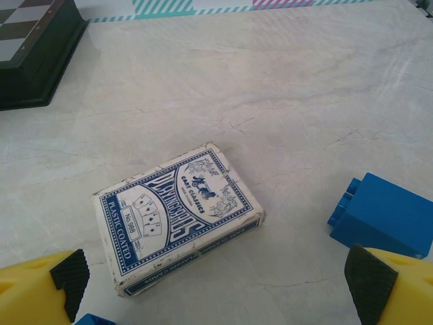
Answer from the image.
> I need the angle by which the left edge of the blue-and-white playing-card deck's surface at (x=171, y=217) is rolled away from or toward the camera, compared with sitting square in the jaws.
3 degrees away from the camera.
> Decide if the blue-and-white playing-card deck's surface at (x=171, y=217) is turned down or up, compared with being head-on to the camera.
Up.
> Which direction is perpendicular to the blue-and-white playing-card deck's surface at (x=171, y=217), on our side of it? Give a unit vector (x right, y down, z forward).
[-0.06, -0.62, -0.78]
